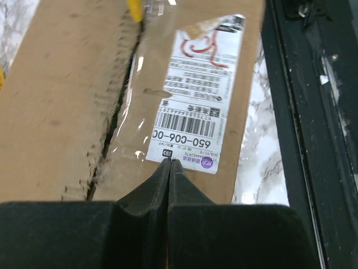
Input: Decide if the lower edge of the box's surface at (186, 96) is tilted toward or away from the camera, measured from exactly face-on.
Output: toward
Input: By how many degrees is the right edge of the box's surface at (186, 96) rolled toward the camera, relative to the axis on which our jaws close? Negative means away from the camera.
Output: 2
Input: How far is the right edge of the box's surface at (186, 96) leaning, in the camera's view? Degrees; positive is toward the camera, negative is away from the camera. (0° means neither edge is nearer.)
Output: 1
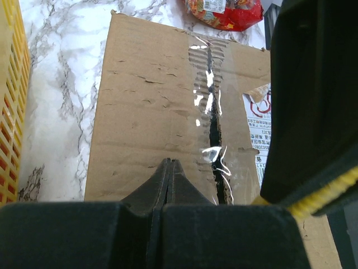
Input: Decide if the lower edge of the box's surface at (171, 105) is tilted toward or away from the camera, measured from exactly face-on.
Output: toward
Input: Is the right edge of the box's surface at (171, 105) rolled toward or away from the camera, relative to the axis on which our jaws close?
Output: away
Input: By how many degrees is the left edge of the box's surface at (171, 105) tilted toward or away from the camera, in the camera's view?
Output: toward by 18 deg
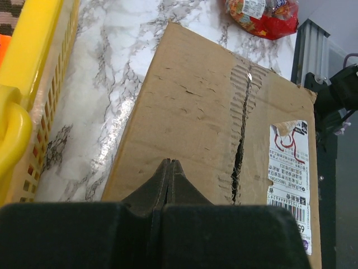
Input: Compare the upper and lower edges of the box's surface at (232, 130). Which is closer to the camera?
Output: lower
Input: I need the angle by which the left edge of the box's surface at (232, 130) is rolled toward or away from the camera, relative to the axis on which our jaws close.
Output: toward by 22 deg
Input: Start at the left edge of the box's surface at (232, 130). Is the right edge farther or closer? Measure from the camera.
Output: farther
